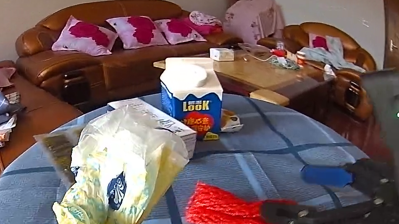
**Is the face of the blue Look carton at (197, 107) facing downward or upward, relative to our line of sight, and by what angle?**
Downward by 23°

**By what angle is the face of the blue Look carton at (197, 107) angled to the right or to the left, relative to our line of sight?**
To the right by 23°

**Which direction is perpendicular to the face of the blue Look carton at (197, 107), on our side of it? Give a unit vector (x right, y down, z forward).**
x=0.36, y=0.38, z=-0.85

